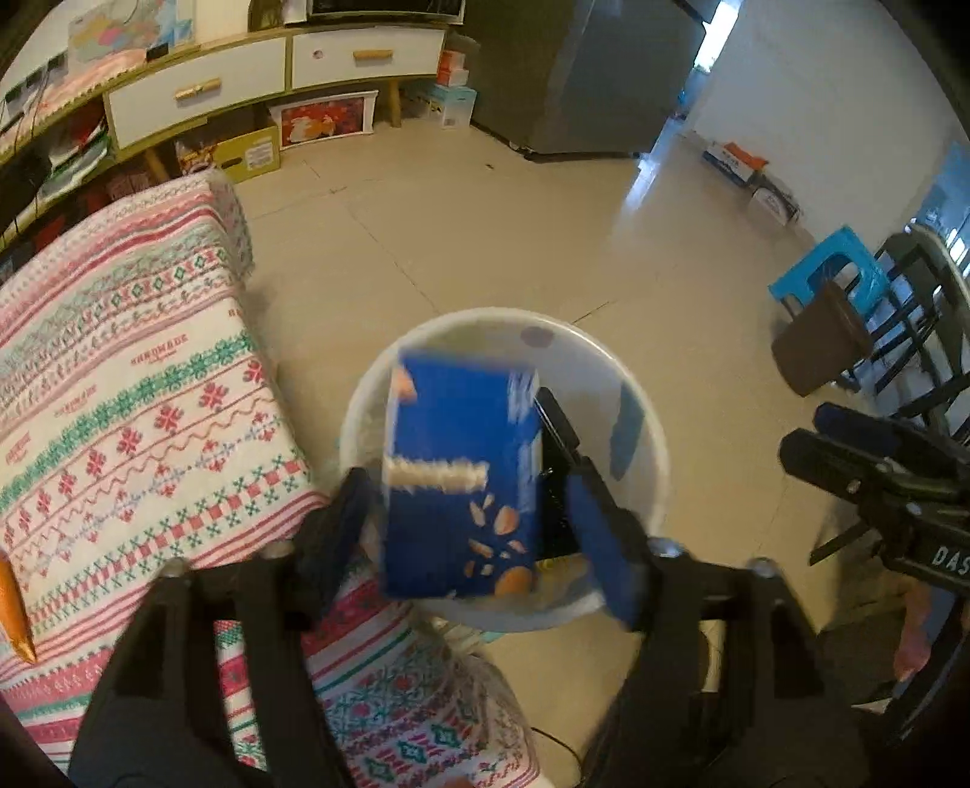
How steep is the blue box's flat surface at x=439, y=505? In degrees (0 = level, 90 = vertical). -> 13 degrees
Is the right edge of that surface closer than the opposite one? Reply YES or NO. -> NO
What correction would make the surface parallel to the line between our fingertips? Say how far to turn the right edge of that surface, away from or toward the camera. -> turn it toward the camera by 13 degrees
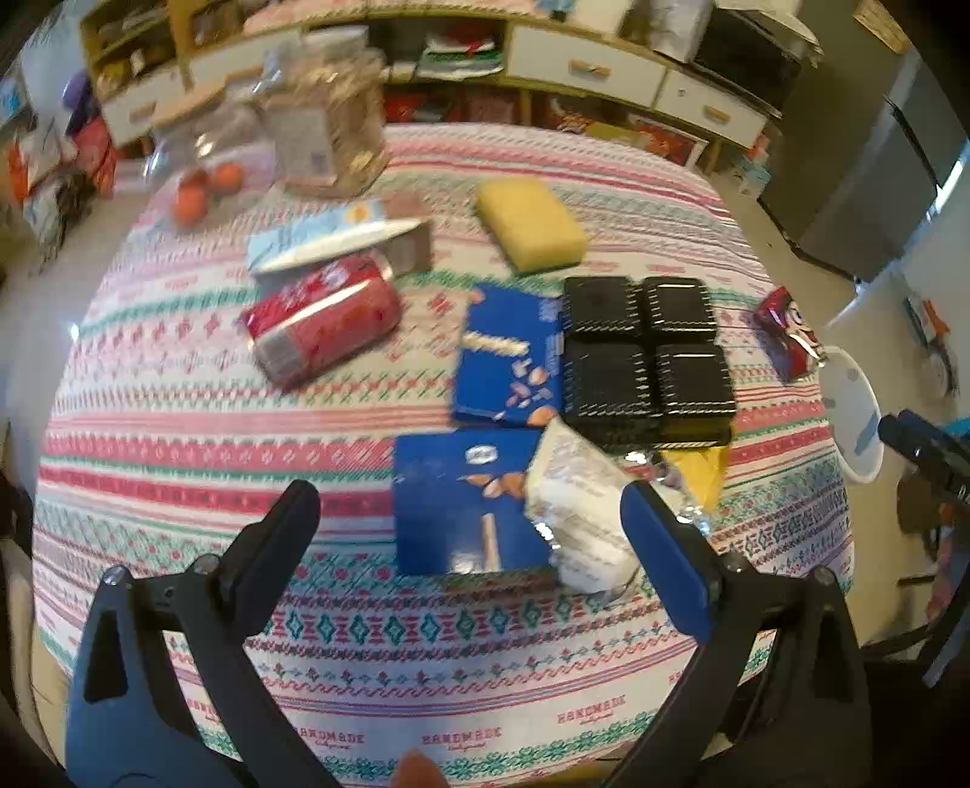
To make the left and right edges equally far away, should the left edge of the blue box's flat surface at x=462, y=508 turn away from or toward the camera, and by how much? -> turn it away from the camera by 7 degrees
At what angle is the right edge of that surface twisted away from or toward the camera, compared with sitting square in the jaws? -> away by 7 degrees
